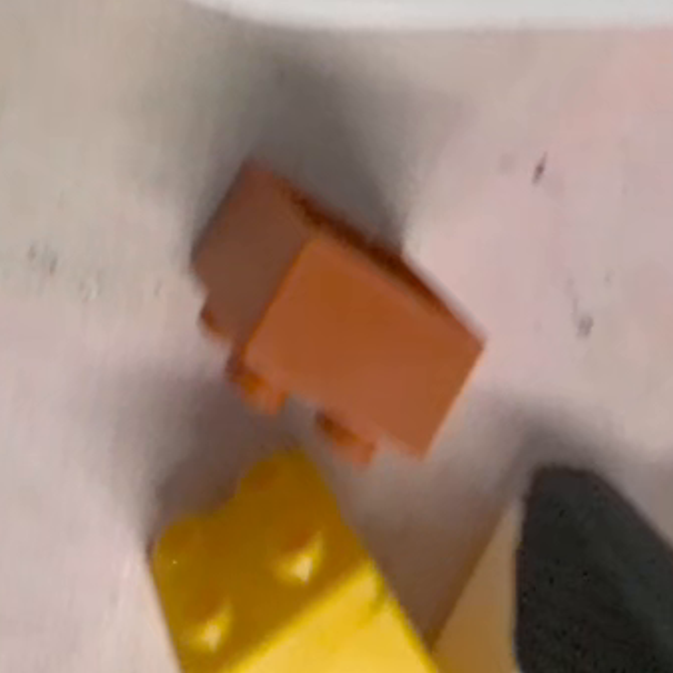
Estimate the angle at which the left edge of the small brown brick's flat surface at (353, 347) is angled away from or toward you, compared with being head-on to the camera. 20° toward
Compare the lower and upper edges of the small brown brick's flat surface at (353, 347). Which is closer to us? upper
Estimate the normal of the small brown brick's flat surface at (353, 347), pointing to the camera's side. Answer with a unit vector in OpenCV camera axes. (0.30, 0.41, -0.86)
